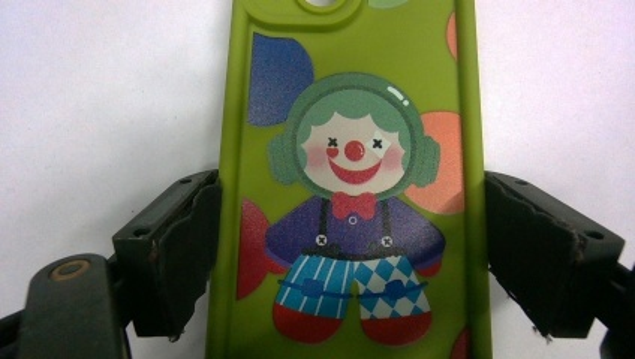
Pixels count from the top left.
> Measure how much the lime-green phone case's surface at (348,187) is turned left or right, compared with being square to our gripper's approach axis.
left by 1°
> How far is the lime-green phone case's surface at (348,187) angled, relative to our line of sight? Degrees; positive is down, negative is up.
-8
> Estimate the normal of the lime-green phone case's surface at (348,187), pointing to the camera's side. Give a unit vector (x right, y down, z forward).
x=-0.01, y=-0.16, z=-0.99
